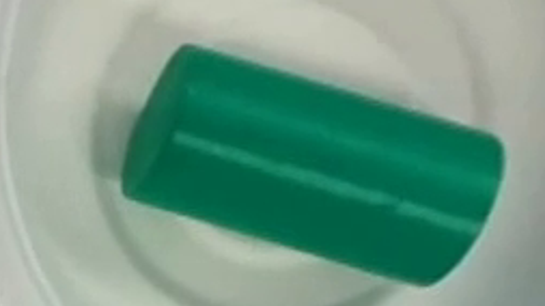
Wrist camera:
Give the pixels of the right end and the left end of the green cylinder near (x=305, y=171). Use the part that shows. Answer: (x=483, y=227) and (x=139, y=118)
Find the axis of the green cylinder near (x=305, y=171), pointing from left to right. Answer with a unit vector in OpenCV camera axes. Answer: x=0.90, y=0.35, z=0.26
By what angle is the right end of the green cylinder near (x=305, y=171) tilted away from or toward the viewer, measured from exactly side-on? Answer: 17° away
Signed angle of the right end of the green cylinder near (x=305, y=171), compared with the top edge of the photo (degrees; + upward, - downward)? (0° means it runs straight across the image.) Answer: -18
